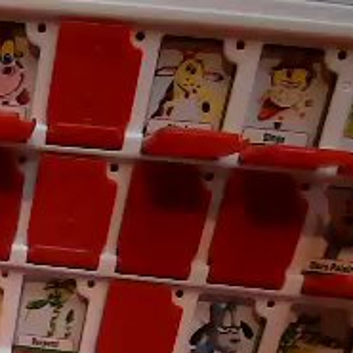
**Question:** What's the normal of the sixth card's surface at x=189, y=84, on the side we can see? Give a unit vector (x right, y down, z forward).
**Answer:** (0.22, 0.18, -0.96)

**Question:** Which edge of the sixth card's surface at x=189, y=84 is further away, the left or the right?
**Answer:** Right.

